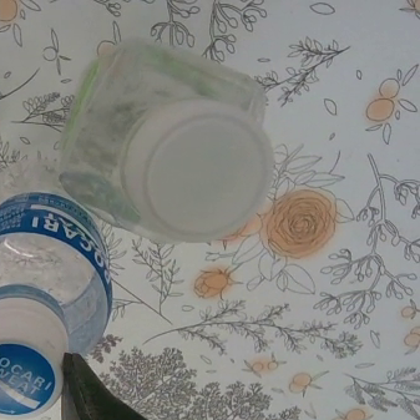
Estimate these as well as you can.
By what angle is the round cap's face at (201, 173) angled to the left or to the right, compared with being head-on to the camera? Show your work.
Normal (right, down, forward): [0.24, 0.27, -0.93]
Result: Right by 13°
